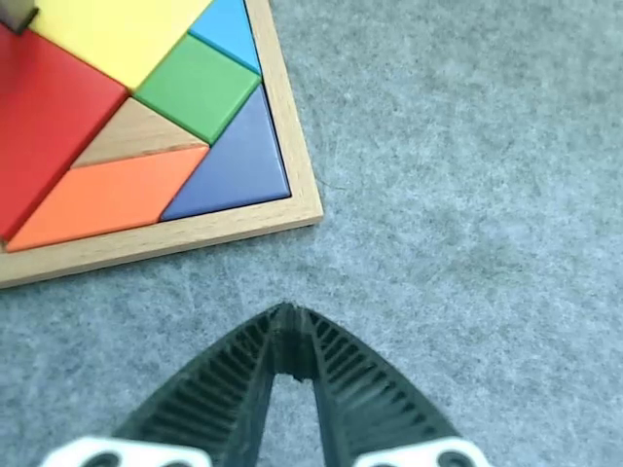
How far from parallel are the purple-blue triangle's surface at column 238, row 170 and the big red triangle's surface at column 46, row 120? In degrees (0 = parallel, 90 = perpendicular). 2 degrees
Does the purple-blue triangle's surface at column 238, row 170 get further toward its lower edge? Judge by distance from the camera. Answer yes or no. No
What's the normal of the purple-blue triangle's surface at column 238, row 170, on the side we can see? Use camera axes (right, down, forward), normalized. (0.10, -0.23, -0.97)
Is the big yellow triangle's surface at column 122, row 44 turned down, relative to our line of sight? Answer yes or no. No
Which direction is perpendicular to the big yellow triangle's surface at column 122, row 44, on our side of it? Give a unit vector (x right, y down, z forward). (0.09, -0.29, -0.95)
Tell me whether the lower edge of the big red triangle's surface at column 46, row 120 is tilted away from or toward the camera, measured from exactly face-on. Toward
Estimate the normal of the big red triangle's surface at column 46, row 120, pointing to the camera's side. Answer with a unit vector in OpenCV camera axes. (0.09, -0.26, -0.96)
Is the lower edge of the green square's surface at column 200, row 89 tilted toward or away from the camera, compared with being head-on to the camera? Toward
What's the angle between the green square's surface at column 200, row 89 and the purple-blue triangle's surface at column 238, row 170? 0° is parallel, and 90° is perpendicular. 2 degrees
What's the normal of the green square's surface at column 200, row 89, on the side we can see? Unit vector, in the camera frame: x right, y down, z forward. (0.09, -0.27, -0.96)
